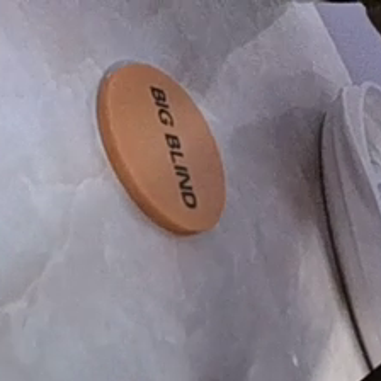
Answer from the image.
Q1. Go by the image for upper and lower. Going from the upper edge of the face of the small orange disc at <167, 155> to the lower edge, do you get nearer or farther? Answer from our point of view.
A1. nearer

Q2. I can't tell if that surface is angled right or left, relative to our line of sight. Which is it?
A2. right

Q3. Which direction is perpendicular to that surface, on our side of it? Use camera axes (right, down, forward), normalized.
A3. x=0.79, y=-0.34, z=-0.51

